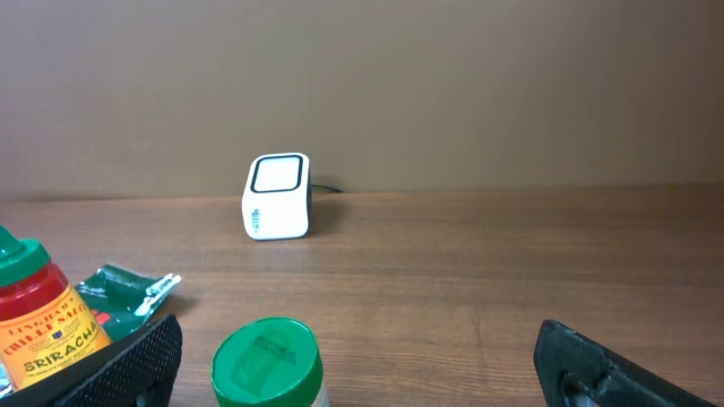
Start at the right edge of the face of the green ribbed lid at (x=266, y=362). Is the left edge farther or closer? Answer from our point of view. farther
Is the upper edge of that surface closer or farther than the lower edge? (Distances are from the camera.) farther
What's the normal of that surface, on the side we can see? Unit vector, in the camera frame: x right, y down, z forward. (-0.09, -0.89, -0.45)
